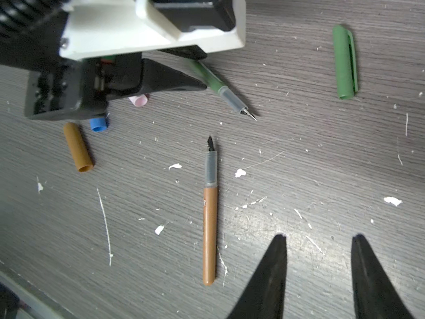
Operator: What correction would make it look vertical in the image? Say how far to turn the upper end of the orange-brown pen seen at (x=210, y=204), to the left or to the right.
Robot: turn it 1° left
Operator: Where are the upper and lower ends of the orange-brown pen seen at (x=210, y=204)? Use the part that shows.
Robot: (x=211, y=136) and (x=209, y=285)
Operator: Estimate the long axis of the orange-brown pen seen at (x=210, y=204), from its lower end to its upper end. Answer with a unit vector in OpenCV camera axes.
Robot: (-0.02, -1.00, -0.06)
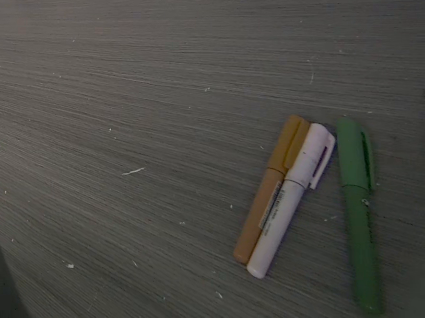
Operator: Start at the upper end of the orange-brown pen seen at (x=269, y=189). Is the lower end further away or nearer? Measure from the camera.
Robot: nearer
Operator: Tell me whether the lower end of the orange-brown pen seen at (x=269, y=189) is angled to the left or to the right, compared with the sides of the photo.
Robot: left
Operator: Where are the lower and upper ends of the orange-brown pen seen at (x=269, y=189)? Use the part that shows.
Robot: (x=237, y=260) and (x=301, y=117)
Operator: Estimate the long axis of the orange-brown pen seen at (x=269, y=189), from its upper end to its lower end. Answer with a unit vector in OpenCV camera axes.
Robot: (-0.42, 0.83, -0.36)
